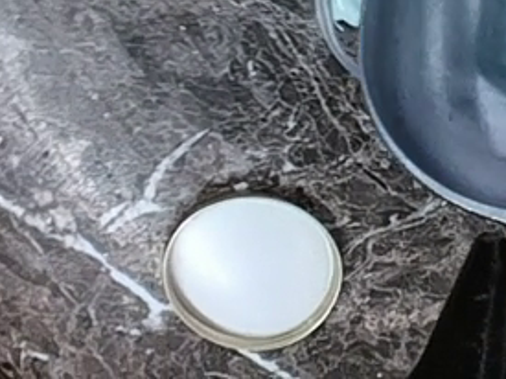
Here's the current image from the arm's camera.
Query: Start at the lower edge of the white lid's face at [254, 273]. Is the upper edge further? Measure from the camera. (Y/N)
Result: N
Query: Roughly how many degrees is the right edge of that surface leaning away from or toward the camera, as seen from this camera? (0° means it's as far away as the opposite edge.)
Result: 5° away
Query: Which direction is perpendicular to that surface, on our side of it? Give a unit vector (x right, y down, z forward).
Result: (0.07, 0.39, -0.92)
